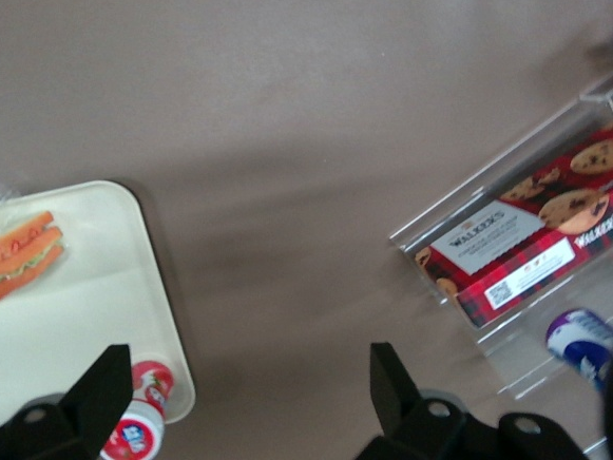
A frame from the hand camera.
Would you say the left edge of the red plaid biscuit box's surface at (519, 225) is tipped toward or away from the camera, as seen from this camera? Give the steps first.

Normal (right, down, forward): (-0.55, -0.76, -0.34)
Result: away from the camera

